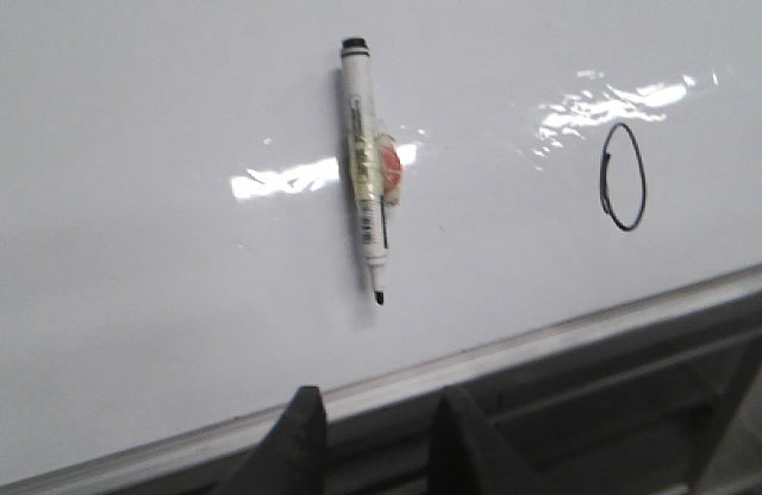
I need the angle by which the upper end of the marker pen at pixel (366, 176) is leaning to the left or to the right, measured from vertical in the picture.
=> 6 degrees to the left.
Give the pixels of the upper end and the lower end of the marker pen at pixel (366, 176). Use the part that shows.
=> (351, 38) and (380, 304)
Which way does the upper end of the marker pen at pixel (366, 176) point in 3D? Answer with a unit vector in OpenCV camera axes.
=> x=-0.11, y=-0.99, z=-0.12
